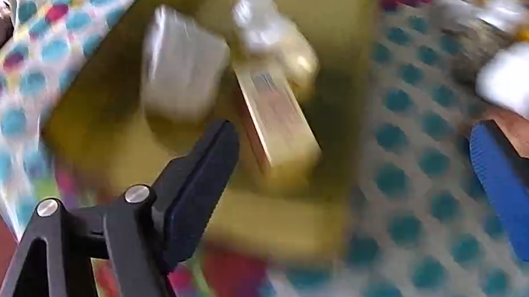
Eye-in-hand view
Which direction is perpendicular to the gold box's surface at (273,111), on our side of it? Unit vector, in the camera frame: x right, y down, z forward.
(0.06, -0.45, -0.89)

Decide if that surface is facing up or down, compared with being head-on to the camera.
Up

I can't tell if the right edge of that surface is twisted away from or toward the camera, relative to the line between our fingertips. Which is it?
Away

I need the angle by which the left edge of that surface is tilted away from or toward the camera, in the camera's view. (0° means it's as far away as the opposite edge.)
Toward by 6 degrees

